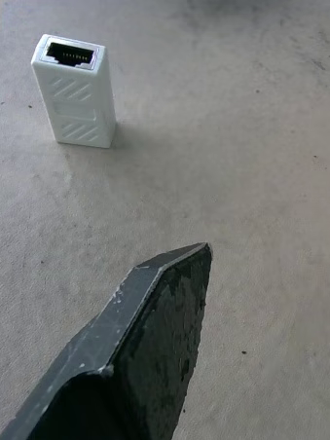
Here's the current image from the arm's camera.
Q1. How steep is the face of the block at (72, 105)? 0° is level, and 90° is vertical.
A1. 88°

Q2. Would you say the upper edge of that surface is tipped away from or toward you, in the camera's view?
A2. toward

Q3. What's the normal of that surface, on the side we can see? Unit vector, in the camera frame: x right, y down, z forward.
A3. [-0.05, 0.80, -0.60]

